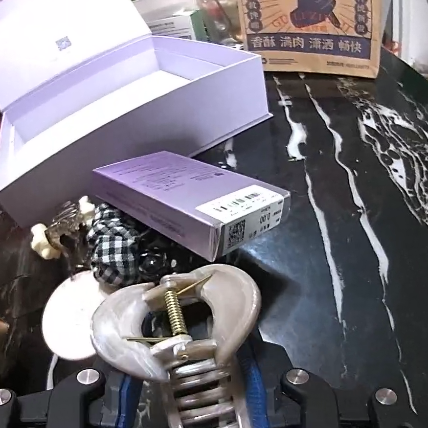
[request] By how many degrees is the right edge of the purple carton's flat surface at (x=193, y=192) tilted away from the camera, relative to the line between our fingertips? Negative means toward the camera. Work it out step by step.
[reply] Normal (right, down, forward): x=0.03, y=-0.88, z=-0.47
Line between the fingertips: x=1.00, y=0.01, z=0.07
Result: 0
